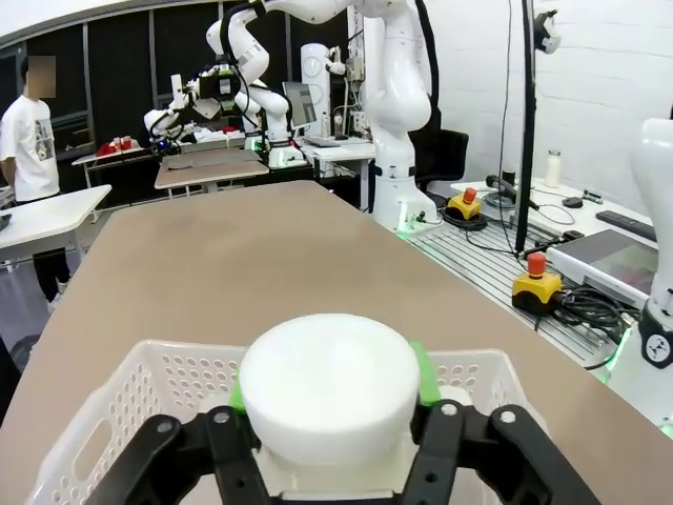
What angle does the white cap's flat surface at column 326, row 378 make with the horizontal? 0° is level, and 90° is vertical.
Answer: 5 deg
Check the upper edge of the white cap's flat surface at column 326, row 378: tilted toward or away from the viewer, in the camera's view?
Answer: away
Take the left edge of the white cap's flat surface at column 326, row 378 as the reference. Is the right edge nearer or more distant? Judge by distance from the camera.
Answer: nearer
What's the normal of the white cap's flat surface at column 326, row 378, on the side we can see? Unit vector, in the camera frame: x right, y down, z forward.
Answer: (-0.09, -0.90, -0.43)
